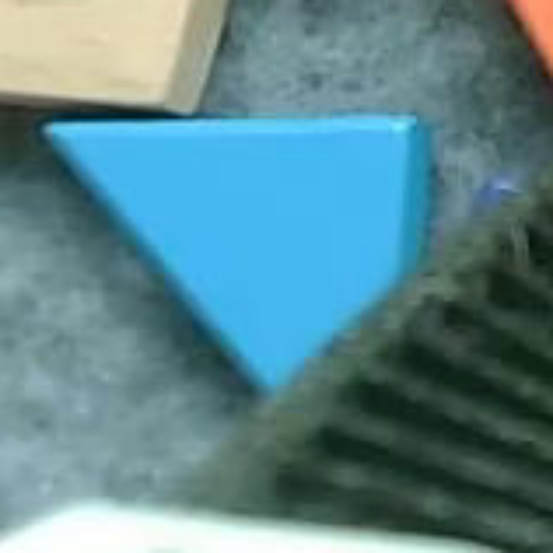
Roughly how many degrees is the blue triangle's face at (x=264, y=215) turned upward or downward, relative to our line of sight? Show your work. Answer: Normal (right, down, forward): [-0.32, -0.08, -0.95]
Result: Upward by 7 deg.
